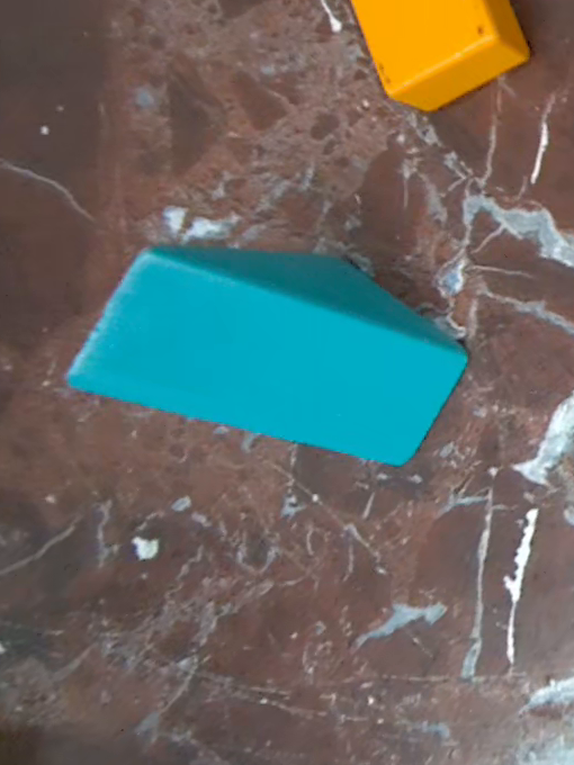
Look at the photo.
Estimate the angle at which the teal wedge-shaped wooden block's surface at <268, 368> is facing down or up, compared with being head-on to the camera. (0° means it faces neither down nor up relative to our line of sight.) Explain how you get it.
Normal (right, down, forward): x=-0.10, y=0.43, z=-0.90
Result: Down by 25°

